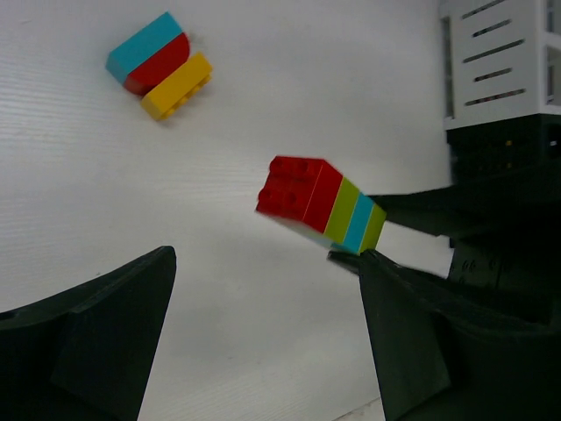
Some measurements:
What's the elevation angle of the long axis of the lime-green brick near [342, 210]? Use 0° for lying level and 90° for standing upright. 4 degrees
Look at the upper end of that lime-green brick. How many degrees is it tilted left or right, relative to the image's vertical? right by 19 degrees
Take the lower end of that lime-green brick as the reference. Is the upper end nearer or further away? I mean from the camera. further away
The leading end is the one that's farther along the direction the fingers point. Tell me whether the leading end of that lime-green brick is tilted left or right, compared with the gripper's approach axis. right
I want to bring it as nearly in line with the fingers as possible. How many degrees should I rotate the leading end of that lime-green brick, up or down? turn it down by 33 degrees
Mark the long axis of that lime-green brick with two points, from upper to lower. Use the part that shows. [353, 180] and [332, 240]
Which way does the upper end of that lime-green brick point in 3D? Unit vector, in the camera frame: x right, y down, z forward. [0.34, -0.93, 0.12]
